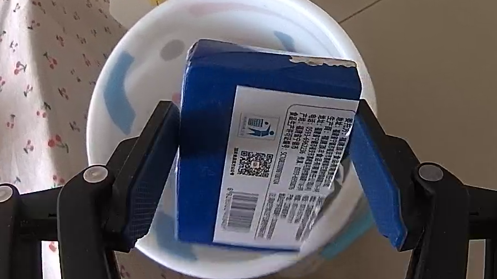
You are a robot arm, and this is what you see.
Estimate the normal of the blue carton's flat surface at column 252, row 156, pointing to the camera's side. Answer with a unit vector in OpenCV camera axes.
(-0.07, 0.48, -0.87)
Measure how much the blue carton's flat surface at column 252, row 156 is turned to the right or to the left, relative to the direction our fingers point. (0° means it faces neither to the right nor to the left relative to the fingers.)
2 deg left
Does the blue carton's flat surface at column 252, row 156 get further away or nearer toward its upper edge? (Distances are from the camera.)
Nearer
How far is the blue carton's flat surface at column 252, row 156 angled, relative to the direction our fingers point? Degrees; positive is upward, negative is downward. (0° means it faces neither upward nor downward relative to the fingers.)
6
